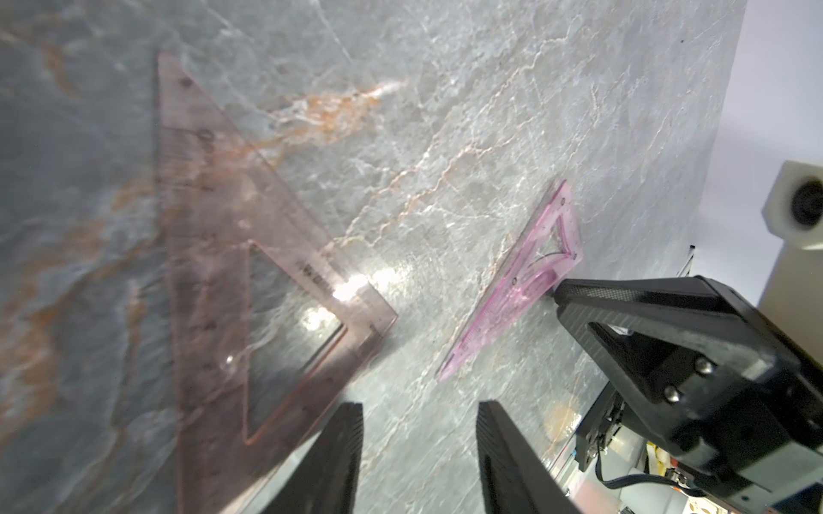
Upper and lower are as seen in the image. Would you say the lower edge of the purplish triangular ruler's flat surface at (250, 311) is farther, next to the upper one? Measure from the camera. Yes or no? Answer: Yes.
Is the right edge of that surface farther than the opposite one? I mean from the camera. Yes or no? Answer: Yes.
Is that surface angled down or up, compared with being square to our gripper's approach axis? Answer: Up.
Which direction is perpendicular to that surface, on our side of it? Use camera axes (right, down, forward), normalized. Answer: x=0.60, y=0.24, z=-0.76
